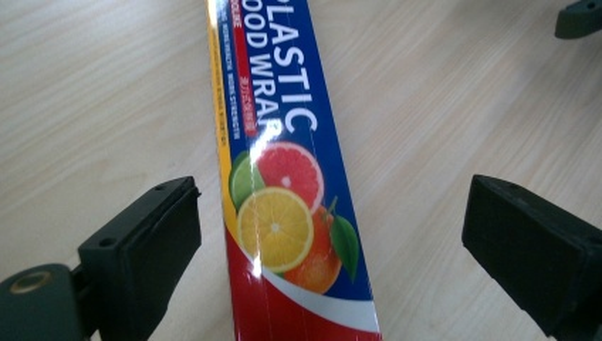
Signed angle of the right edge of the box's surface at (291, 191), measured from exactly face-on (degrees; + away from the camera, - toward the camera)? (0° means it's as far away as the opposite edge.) 9
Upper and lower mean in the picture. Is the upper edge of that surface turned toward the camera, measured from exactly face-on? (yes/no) no
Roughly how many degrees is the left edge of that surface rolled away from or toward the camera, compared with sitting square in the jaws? toward by 10 degrees
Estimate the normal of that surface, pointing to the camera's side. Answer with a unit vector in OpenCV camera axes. x=0.17, y=-0.32, z=-0.93
